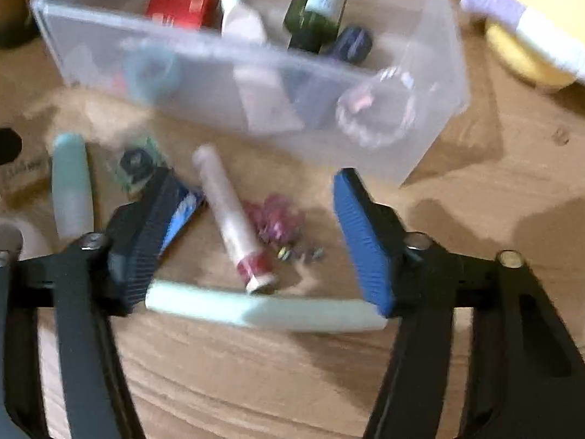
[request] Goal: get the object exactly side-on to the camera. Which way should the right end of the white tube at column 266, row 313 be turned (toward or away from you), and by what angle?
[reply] turn it toward me by 1°
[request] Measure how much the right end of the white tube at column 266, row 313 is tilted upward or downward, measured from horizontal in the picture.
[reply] down by 5°
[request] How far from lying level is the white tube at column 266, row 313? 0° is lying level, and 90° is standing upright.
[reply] 0°
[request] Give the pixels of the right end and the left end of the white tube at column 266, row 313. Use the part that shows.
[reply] column 387, row 315 and column 147, row 292
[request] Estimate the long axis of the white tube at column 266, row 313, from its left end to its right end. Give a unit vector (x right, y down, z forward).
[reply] [0.99, 0.09, 0.06]
